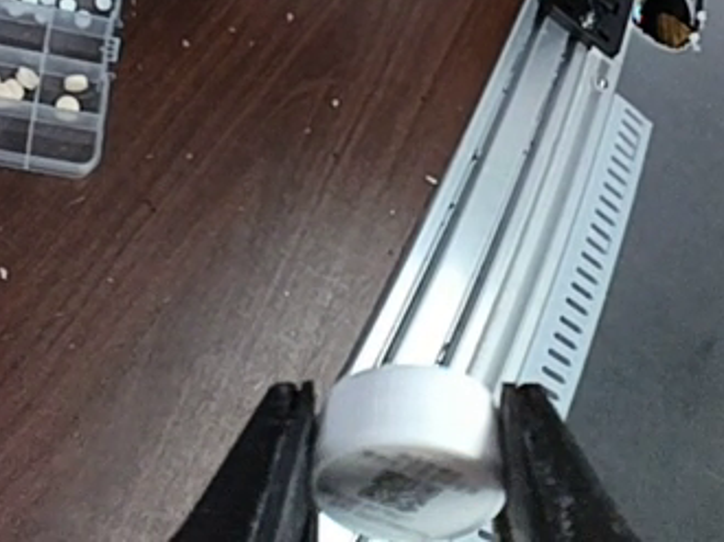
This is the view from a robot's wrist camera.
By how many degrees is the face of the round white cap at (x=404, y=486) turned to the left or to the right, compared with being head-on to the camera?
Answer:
4° left
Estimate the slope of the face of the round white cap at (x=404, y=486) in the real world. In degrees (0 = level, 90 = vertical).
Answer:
62°
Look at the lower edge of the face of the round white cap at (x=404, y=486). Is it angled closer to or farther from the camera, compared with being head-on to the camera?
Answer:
Farther
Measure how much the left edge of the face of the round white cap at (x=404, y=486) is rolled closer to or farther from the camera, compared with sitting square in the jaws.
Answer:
2° farther
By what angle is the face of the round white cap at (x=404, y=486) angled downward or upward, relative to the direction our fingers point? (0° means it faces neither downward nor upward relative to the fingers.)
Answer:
1° down
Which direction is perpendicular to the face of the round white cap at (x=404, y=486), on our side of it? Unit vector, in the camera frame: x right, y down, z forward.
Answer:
(-0.09, 0.68, -0.72)
